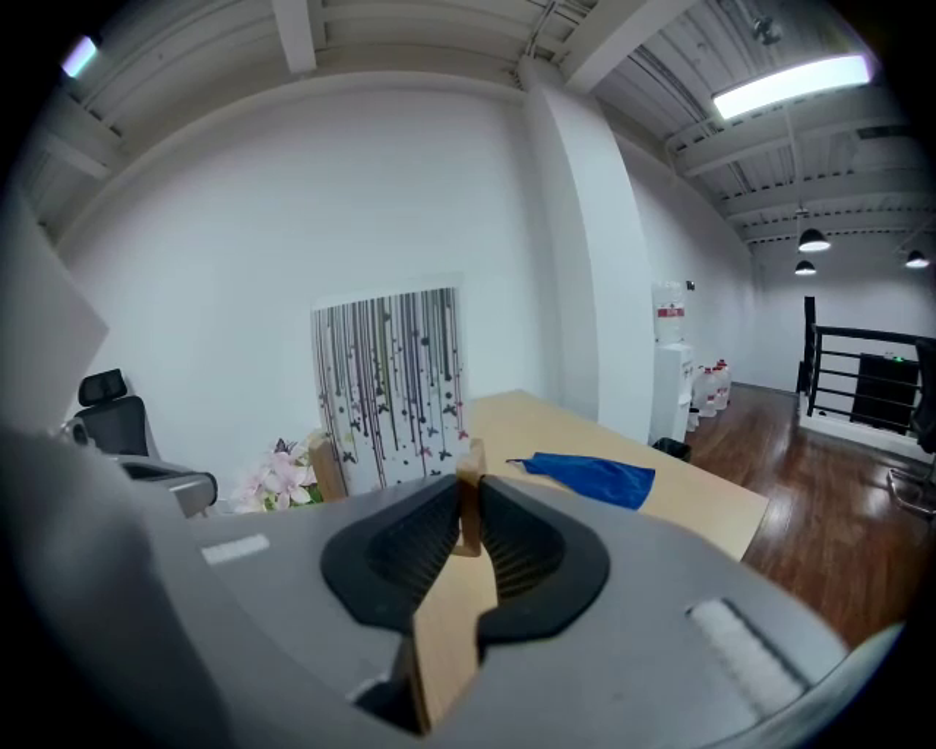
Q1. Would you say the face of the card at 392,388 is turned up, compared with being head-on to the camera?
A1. no

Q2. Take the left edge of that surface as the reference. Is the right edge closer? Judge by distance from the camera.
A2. yes

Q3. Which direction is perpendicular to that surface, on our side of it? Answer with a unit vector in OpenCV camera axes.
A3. [-0.18, 0.12, -0.98]

